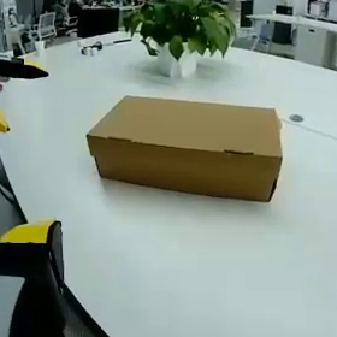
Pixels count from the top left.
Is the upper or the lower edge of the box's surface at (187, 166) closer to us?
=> upper
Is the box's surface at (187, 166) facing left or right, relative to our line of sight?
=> left
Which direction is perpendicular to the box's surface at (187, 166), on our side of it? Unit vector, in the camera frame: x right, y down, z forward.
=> (-0.28, 0.65, -0.71)
